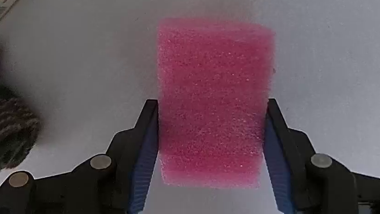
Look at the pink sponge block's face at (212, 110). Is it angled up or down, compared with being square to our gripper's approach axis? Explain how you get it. Normal (right, down, forward): (-0.09, 0.36, -0.93)
Fingers: (0.06, -0.48, 0.87)
Result: up
